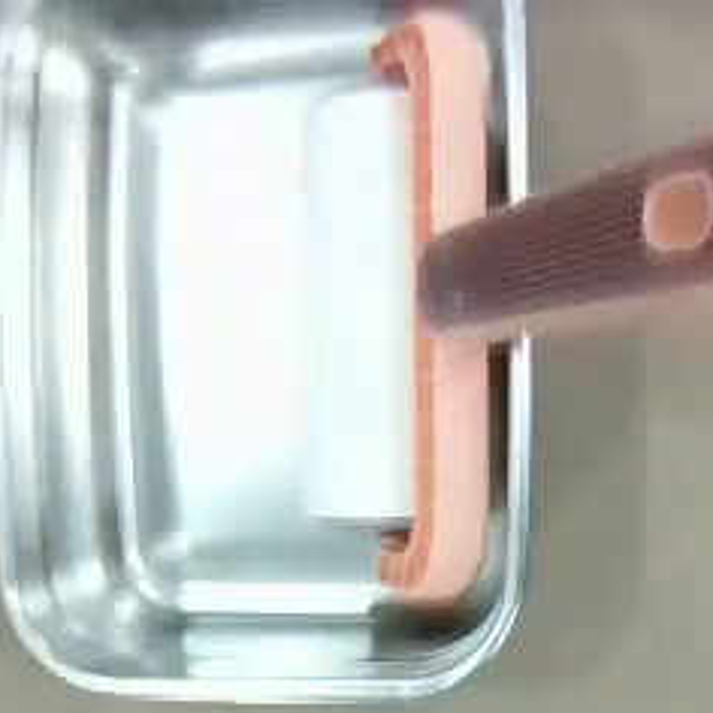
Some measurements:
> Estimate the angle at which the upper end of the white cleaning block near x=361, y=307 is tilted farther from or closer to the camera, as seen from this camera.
6° farther
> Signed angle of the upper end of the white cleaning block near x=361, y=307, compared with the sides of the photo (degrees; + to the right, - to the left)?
0
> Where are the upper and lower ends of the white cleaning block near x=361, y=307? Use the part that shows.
x=361, y=88 and x=362, y=527
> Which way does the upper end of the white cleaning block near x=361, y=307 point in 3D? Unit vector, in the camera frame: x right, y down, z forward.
[-0.01, -1.00, 0.06]
